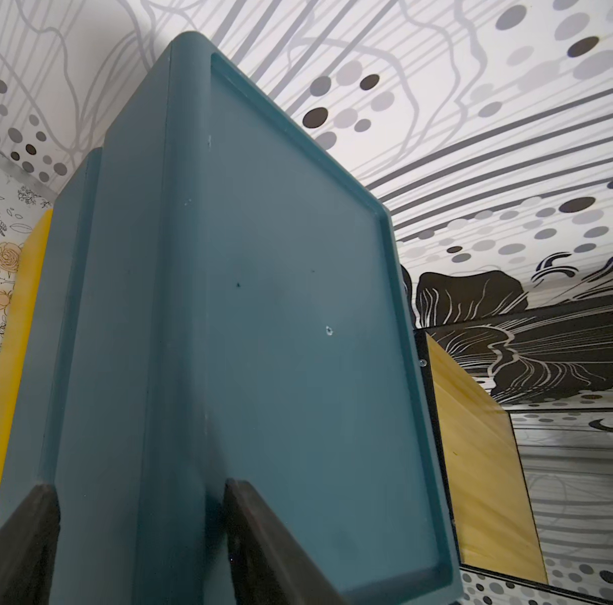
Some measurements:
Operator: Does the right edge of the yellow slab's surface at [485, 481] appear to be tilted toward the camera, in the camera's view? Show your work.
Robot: Normal (right, down, forward): (0.86, -0.25, -0.44)
Result: nope
